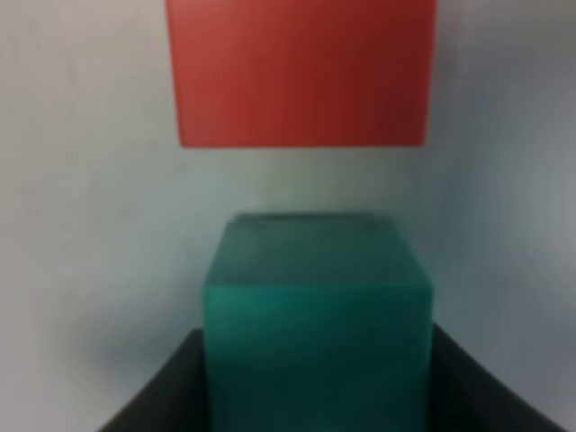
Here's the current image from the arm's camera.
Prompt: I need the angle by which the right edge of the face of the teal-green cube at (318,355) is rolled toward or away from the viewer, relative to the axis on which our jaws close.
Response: 2 degrees toward

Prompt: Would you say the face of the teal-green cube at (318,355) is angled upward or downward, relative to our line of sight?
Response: Down

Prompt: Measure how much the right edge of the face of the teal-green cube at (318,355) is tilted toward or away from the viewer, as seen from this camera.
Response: 3 degrees away

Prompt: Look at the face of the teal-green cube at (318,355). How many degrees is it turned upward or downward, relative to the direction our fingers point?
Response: 8 degrees up

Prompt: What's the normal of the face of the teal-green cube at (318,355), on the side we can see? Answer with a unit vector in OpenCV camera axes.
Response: x=0.00, y=0.26, z=-0.97

